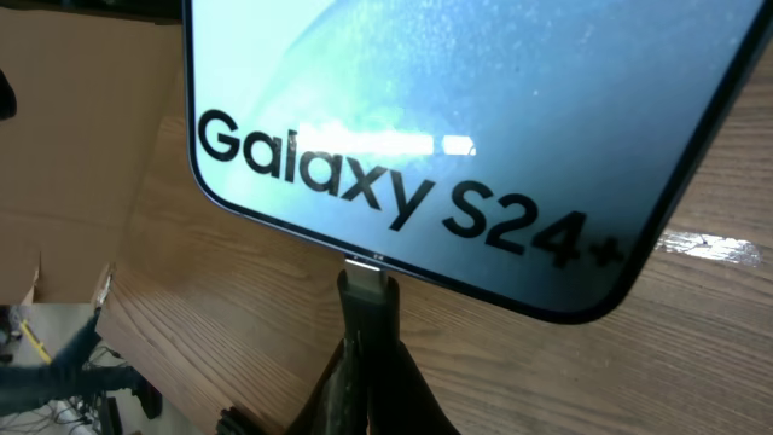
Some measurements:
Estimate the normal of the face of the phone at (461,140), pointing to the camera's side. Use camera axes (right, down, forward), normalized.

[-0.36, 0.40, -0.84]

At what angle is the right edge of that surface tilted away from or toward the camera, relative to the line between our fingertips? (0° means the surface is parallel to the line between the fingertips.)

toward the camera by 21°

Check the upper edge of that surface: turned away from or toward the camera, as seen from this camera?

toward the camera

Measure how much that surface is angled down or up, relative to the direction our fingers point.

down by 1°

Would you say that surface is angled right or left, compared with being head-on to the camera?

left

